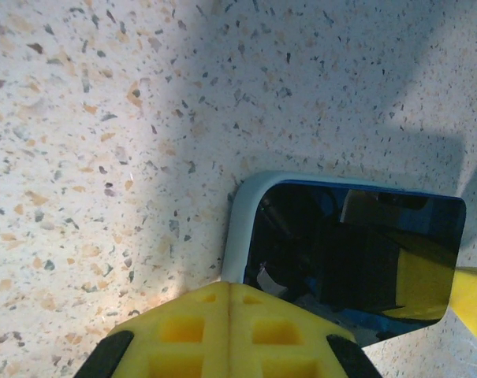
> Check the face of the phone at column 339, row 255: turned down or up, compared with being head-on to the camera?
down
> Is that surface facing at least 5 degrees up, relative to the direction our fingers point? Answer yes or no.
yes
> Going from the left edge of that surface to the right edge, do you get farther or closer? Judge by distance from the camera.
farther
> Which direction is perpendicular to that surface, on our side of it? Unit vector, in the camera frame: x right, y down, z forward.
[0.52, 0.13, -0.84]
